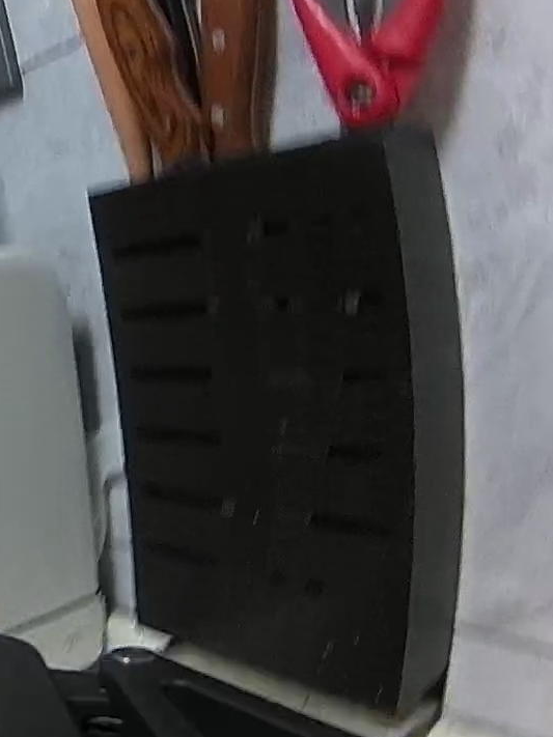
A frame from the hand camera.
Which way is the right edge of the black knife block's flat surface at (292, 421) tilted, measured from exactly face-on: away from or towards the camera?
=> towards
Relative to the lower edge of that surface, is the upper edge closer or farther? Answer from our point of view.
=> closer
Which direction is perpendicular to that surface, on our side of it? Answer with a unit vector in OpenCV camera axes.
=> x=-0.56, y=0.17, z=-0.81
